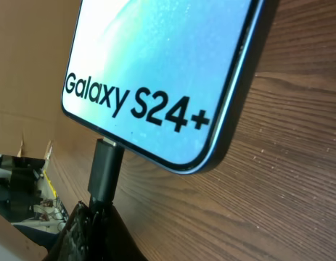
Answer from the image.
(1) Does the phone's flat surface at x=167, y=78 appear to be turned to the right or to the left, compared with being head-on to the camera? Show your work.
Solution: Normal (right, down, forward): [-0.53, -0.10, -0.84]
Result: To the left
